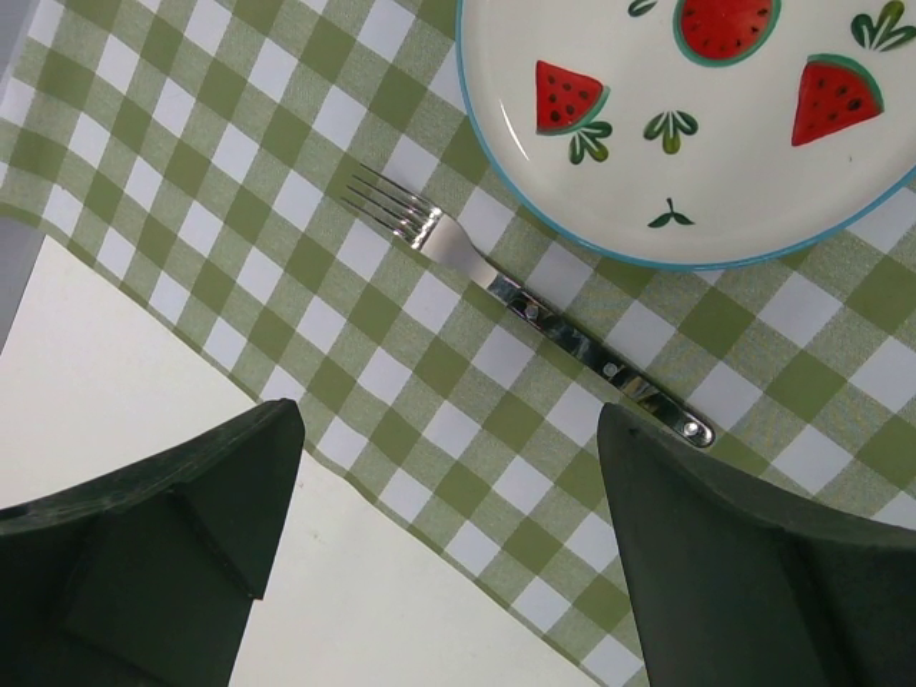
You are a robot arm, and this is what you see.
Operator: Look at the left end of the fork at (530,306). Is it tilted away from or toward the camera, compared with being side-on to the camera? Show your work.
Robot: Ends: left (355,173); right (711,444)
Axis, right to left (right, down, forward): x=-0.77, y=-0.61, z=0.20
Result: Away from the camera.
